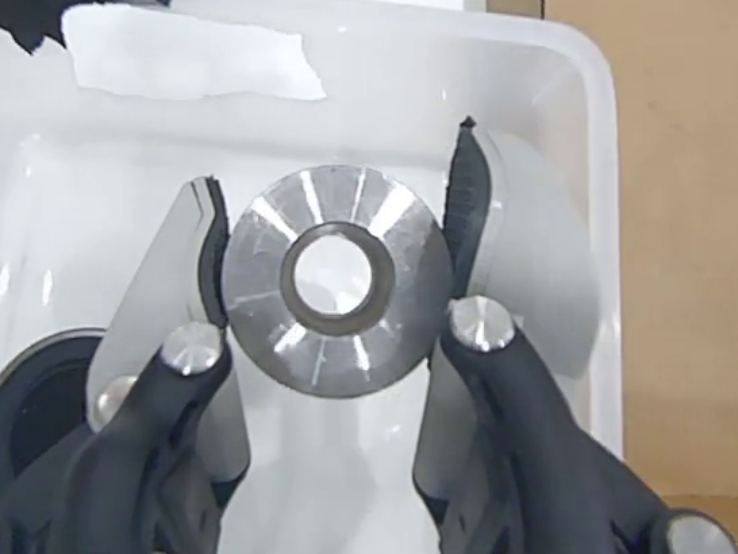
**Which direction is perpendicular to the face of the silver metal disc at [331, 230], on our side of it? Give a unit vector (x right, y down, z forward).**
(0.04, -0.04, -1.00)

